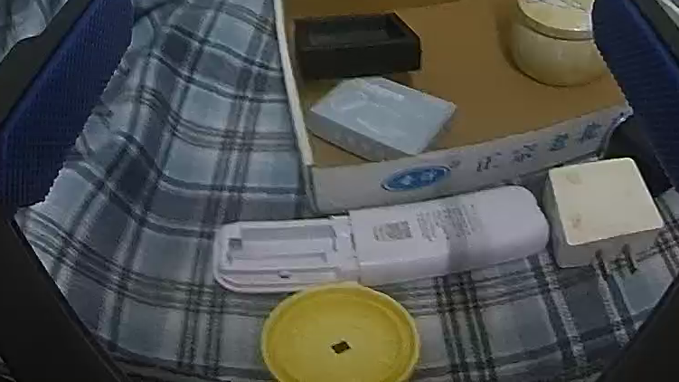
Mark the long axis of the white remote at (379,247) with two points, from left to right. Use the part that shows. (210,261) and (544,209)
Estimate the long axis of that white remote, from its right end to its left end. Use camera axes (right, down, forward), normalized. x=-0.99, y=0.14, z=-0.01
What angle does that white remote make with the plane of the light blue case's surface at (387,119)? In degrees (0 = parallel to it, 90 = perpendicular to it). 5°
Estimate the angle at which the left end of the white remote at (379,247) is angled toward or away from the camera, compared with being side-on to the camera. 4° toward
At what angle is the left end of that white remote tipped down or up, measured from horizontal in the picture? 9° down
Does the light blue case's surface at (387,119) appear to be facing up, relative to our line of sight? yes
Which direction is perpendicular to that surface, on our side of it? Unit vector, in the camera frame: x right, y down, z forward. x=0.01, y=-0.61, z=-0.80
